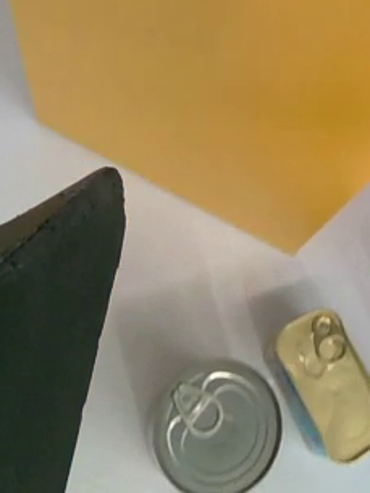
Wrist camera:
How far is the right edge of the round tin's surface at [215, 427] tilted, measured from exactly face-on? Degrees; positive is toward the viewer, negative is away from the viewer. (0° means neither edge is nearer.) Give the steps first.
Normal (right, down, forward): (0.08, -0.23, -0.97)
Result: -7
